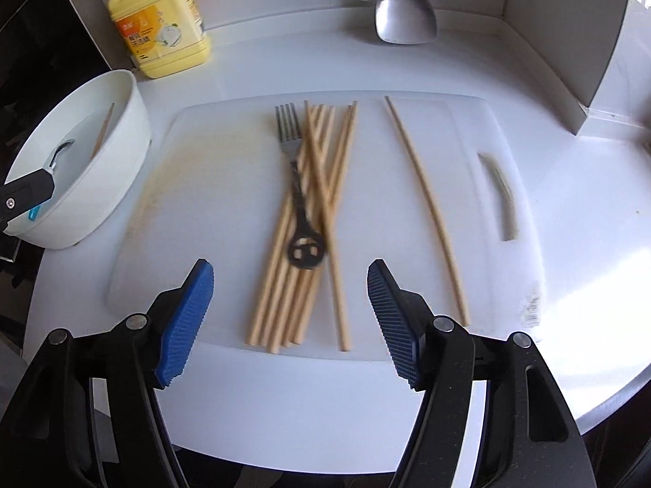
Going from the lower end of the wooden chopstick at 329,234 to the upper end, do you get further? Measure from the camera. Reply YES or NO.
YES
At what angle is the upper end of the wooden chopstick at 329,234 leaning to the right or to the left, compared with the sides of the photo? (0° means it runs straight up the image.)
left by 9°
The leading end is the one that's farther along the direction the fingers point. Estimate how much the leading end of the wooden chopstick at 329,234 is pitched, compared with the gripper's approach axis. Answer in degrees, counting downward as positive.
-43
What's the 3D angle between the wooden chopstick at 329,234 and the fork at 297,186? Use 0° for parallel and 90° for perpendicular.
4°
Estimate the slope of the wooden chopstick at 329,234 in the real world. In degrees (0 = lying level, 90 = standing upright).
1°
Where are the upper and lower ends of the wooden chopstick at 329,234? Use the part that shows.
308,118 and 346,351
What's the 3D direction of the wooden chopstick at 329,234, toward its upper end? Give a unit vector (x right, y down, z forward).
[-0.15, -0.92, 0.37]
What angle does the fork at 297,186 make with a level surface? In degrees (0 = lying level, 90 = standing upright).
3°
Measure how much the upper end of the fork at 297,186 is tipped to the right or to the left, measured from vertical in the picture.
left by 8°
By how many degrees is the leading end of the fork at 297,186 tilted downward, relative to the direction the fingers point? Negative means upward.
-39
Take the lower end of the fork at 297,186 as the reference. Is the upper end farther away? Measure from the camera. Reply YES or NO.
YES
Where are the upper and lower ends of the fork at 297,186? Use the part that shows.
284,104 and 309,268
